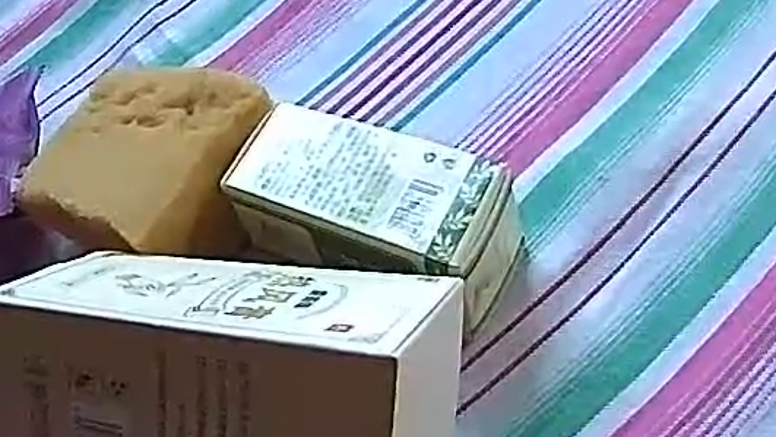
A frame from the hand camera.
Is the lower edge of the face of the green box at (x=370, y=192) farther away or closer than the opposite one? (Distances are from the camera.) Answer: Closer.
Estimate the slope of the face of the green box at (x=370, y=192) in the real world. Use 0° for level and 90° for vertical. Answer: 4°.
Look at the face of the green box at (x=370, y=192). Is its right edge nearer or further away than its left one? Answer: Nearer.
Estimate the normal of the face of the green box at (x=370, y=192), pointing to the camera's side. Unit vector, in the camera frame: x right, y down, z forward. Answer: x=-0.21, y=-0.57, z=-0.79
